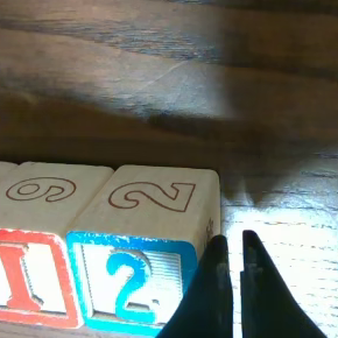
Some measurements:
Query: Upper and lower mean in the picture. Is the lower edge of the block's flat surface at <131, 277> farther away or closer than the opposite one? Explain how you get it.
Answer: Normal (right, down, forward): x=-0.26, y=0.44, z=-0.86
Result: Farther away
